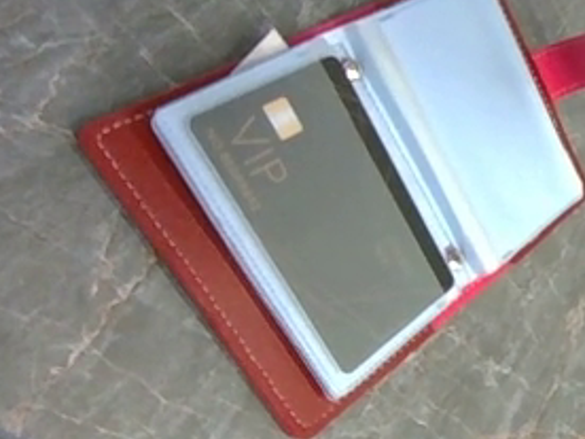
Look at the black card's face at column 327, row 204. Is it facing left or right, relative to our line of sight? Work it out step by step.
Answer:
Normal (right, down, forward): (0.57, -0.10, -0.82)
Result: right
